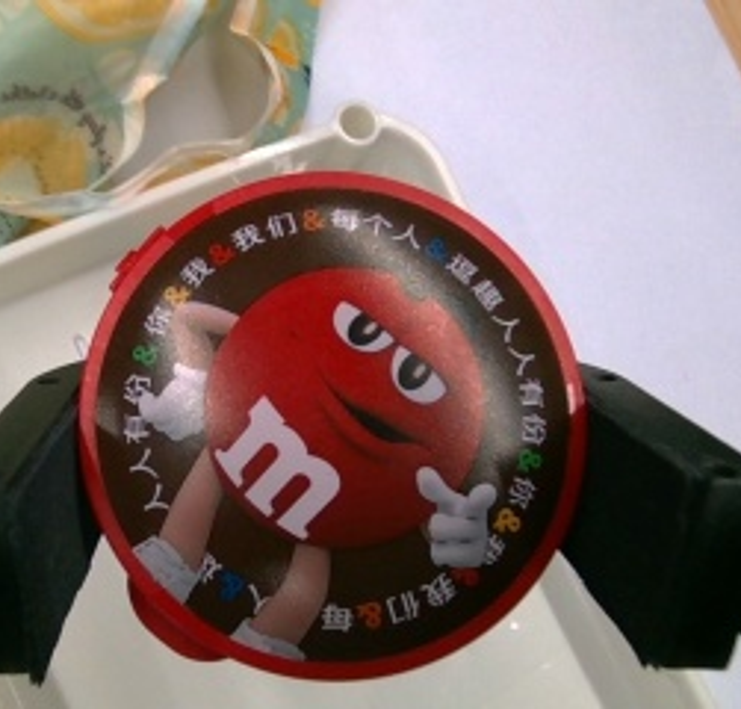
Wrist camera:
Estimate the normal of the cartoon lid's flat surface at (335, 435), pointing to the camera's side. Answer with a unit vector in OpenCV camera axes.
x=0.18, y=-0.04, z=-0.98
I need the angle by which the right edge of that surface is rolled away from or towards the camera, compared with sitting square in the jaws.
0 degrees
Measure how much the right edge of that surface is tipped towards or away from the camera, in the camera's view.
away by 7 degrees
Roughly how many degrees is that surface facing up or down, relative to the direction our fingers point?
up by 20 degrees
